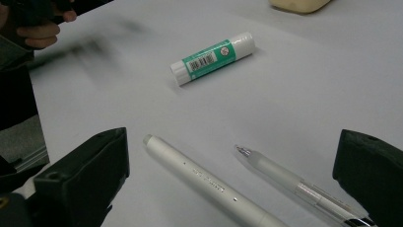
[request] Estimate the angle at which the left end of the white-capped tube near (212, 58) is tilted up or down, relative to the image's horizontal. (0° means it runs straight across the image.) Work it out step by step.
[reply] Ends: left (174, 77); right (252, 39)
Result: Down by 26 degrees
